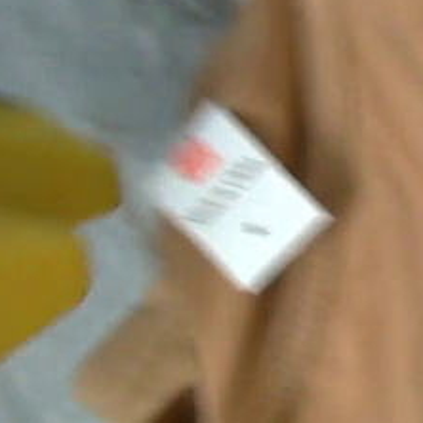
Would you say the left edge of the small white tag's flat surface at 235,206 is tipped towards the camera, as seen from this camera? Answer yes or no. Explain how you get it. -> Normal (right, down, forward): [-0.50, 0.15, -0.86]
Result: no
